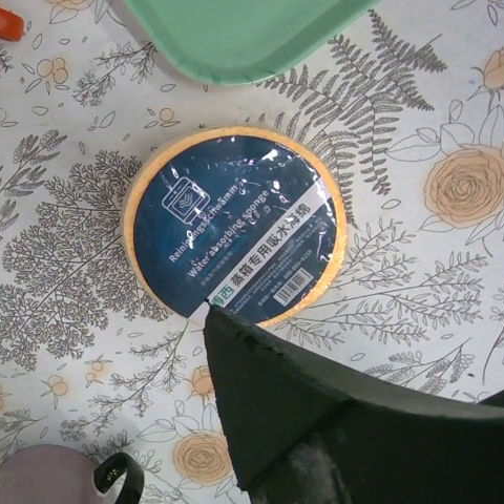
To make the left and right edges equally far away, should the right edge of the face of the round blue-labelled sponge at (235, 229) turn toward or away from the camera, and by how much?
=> turn it toward the camera by 10°
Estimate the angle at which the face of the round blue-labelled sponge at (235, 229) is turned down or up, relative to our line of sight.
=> down by 10°
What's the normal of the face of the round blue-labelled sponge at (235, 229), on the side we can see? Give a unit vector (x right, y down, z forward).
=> x=0.20, y=0.23, z=-0.95
